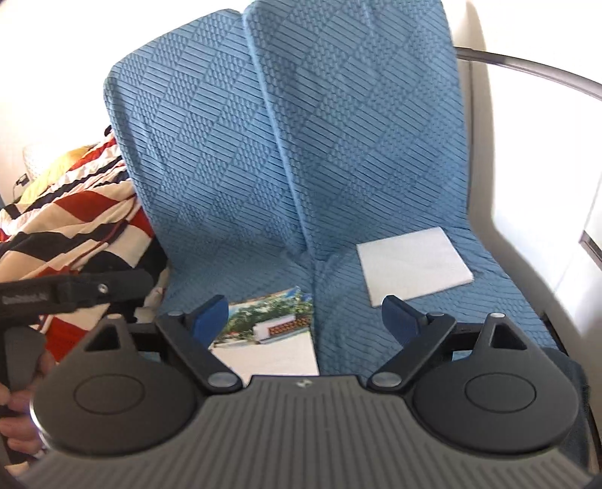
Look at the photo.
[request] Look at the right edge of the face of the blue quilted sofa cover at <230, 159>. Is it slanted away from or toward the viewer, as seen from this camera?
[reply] toward
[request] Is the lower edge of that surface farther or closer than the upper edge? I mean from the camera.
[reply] farther
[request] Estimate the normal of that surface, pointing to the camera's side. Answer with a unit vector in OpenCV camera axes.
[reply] (-0.09, 0.57, -0.82)
